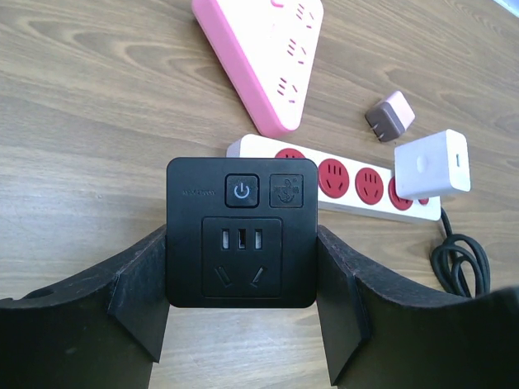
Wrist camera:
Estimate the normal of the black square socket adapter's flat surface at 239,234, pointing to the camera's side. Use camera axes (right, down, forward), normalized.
(0.03, -0.05, -1.00)
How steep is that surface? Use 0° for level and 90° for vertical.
27 deg
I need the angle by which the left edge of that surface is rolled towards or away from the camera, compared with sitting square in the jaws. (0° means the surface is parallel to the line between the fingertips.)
2 deg towards the camera
